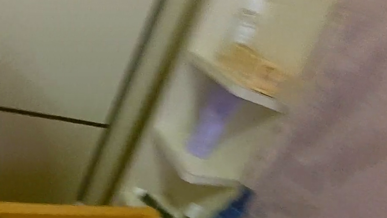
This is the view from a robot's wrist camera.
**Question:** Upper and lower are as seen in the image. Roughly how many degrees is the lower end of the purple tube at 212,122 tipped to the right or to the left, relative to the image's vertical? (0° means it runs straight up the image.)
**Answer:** Left by 24 deg.

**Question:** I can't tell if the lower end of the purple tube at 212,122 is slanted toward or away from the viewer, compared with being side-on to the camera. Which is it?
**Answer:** Away.

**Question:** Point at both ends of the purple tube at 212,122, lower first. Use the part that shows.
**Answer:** 196,156 and 227,88

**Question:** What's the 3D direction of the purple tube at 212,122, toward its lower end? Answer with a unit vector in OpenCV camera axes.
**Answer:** [-0.40, 0.91, 0.14]

